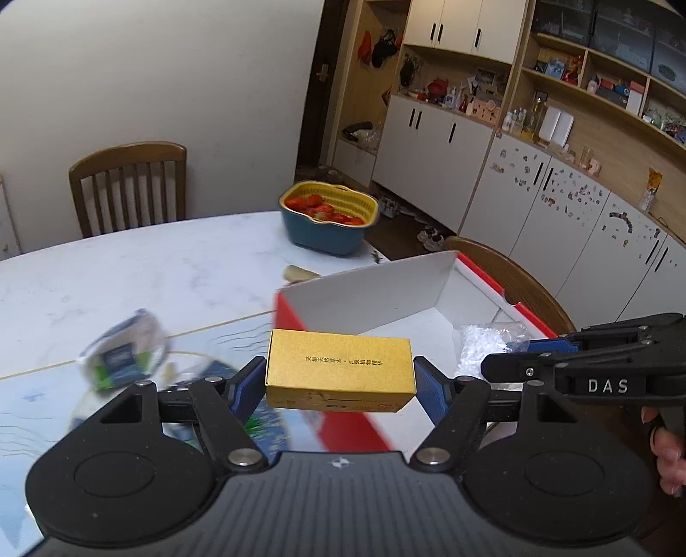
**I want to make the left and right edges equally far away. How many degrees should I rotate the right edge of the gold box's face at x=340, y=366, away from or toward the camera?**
Turn it 8° toward the camera.

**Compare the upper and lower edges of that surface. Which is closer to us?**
The lower edge.

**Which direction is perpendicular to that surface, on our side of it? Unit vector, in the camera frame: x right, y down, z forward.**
x=0.12, y=-0.68, z=-0.72

